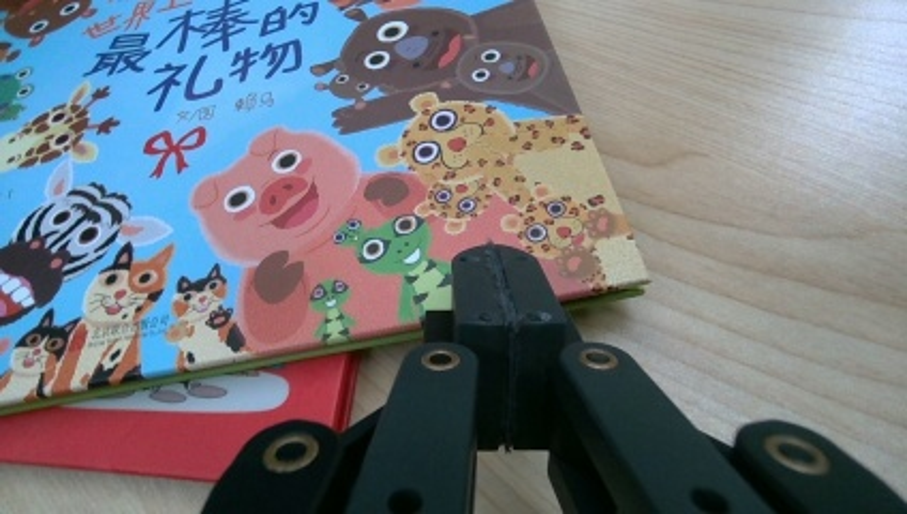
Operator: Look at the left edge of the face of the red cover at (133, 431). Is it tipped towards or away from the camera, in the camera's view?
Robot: Away
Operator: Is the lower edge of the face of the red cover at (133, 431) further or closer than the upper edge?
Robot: Closer
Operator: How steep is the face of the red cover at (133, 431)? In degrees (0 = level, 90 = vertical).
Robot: 6 degrees
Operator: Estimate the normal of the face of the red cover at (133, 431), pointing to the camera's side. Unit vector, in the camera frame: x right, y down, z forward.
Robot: (-0.18, -0.41, -0.89)
